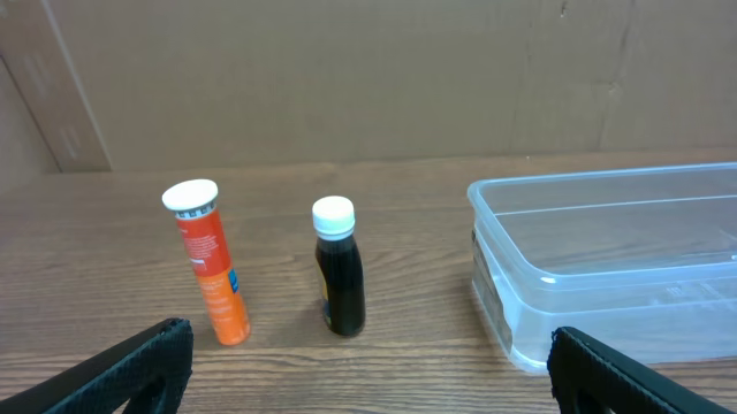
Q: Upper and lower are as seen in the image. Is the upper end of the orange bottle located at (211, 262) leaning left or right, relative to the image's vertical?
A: left
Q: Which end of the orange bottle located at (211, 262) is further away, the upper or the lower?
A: lower
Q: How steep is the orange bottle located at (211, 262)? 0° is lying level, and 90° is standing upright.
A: 88 degrees
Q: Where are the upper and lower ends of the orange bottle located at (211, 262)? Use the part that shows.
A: (186, 181) and (237, 343)
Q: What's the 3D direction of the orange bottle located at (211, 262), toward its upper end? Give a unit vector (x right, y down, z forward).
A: [-0.02, -0.85, -0.53]
